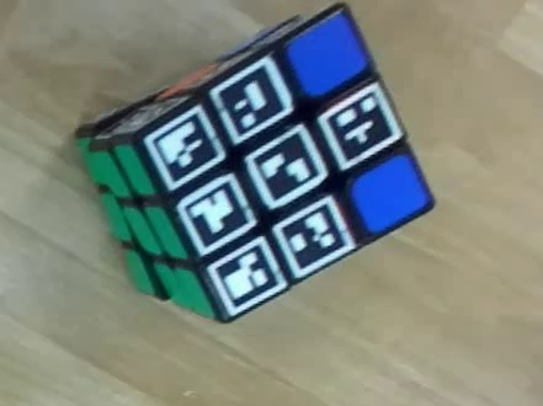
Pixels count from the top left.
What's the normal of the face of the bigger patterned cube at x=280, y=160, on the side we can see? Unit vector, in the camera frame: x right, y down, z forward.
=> [0.41, 0.02, -0.91]
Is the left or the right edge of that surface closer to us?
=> the left edge
